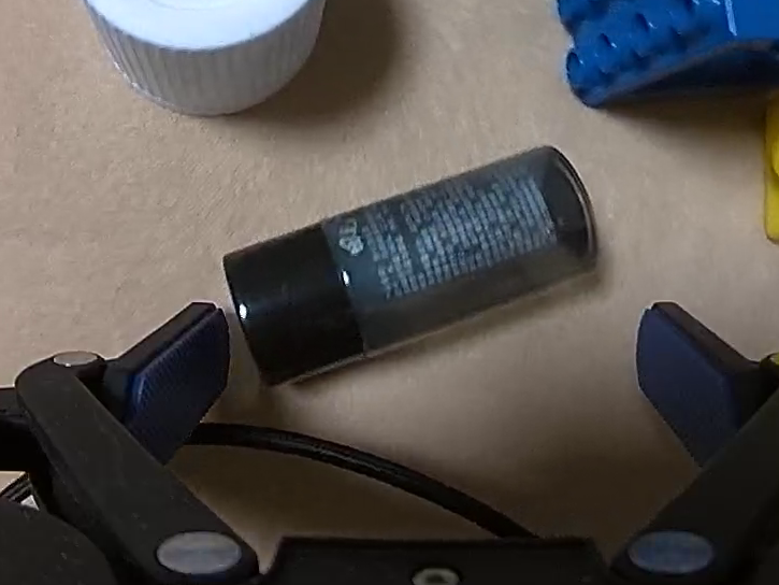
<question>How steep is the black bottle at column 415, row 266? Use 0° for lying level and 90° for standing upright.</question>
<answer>4°</answer>
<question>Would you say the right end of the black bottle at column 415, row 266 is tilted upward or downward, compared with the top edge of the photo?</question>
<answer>Upward</answer>
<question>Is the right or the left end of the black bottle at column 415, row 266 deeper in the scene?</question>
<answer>The right end</answer>
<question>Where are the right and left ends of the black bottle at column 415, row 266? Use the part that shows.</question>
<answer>column 588, row 196 and column 240, row 331</answer>
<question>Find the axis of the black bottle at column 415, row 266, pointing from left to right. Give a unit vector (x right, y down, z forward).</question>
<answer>x=0.92, y=-0.36, z=0.13</answer>
